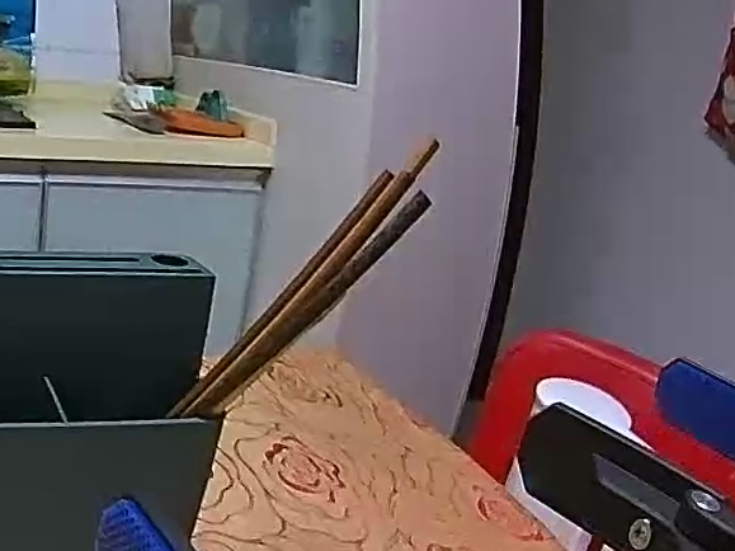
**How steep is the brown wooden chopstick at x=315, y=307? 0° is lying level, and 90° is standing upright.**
54 degrees

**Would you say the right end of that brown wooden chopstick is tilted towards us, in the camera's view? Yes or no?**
yes

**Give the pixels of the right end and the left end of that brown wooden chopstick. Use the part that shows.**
x=424, y=193 and x=196, y=415

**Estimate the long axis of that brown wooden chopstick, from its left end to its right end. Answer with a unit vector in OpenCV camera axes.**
[0.73, -0.66, -0.18]

